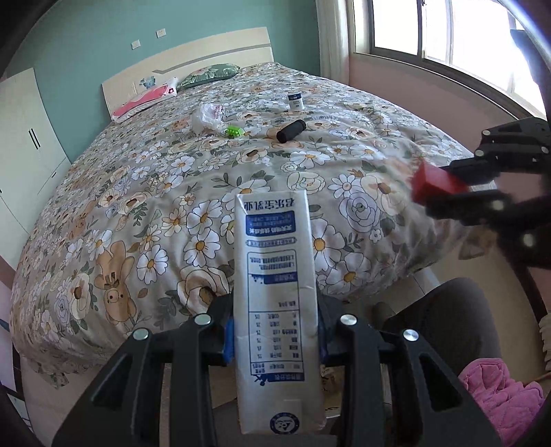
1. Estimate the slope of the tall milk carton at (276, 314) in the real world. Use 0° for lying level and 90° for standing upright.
13°
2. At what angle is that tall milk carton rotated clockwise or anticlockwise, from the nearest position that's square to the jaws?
1° anticlockwise
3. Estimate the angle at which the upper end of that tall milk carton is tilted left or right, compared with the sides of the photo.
0°
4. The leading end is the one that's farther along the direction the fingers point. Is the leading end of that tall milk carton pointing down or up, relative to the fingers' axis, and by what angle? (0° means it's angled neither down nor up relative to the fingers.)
48° up
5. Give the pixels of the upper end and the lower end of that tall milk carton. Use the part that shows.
(276, 189) and (278, 434)
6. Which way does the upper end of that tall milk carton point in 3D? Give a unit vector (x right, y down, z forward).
[0.00, -0.88, 0.47]
